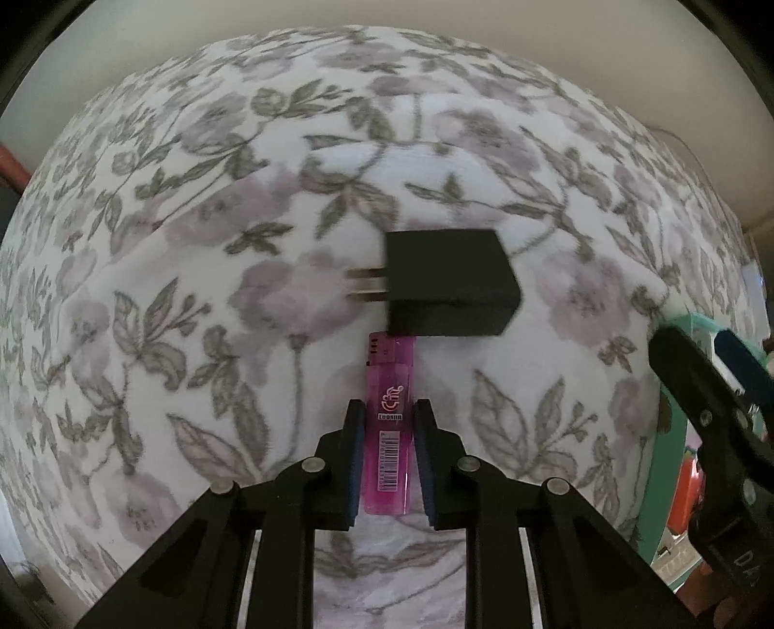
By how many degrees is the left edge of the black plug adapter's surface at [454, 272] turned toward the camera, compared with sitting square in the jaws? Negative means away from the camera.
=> 1
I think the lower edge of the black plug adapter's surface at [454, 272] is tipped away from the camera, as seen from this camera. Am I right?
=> no
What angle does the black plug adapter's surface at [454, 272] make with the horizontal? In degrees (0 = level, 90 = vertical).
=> 14 degrees
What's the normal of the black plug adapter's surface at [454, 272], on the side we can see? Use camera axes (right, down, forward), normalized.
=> (0.04, -0.46, -0.89)
